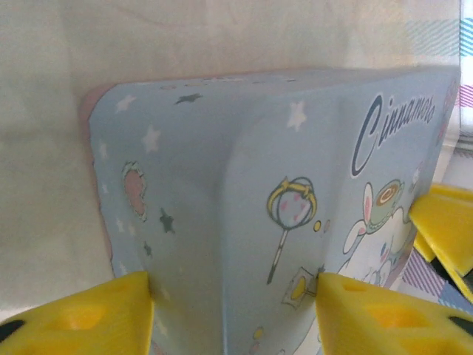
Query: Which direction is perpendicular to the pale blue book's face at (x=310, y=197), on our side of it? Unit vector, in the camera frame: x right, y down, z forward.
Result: [0.69, 0.27, -0.67]
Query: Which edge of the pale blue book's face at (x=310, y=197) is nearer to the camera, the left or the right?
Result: The left edge.
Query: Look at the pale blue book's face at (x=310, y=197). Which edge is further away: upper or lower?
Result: The lower edge.
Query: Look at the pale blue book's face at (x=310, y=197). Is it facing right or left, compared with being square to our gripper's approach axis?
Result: Right.
